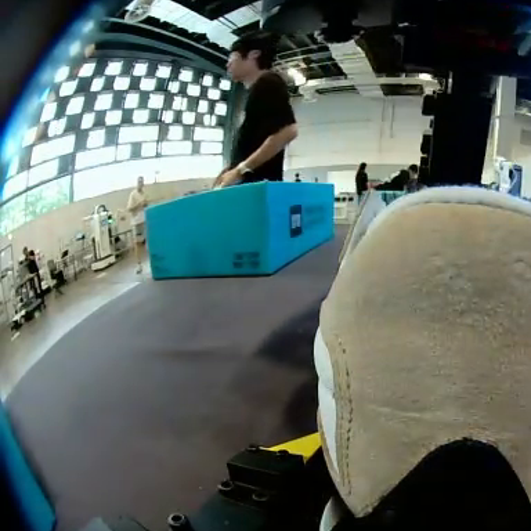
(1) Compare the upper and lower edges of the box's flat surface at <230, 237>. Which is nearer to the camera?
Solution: the upper edge
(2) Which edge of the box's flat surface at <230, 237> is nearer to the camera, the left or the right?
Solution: the right edge
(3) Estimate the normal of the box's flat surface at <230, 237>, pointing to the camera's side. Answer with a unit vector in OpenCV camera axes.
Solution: x=-0.46, y=0.26, z=-0.85
